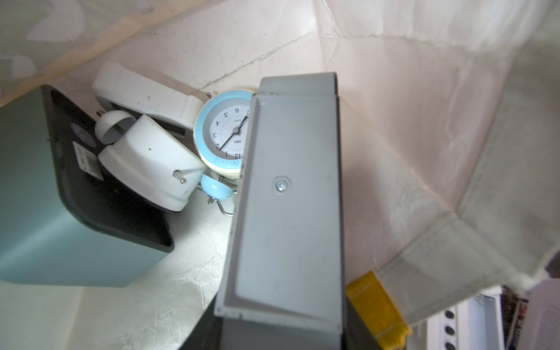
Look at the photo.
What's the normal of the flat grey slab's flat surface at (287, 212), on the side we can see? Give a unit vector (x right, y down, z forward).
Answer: x=-0.13, y=-0.40, z=-0.91
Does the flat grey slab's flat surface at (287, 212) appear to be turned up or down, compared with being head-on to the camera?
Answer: Up
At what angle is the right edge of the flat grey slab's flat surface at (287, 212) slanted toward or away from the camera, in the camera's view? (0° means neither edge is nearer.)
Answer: 5° toward the camera
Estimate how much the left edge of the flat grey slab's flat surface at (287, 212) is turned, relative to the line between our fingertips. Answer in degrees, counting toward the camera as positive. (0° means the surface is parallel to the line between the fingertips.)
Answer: -8
